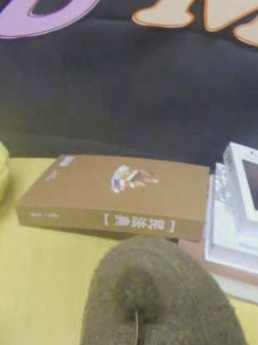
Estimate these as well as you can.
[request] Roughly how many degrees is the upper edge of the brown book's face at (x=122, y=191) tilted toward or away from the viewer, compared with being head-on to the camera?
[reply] 58 degrees away.
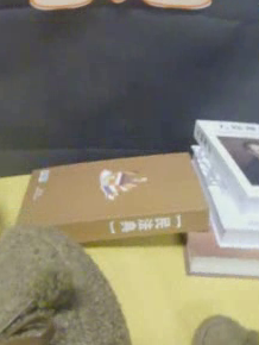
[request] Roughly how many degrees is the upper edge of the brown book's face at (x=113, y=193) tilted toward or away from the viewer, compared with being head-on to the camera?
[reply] 56 degrees away.
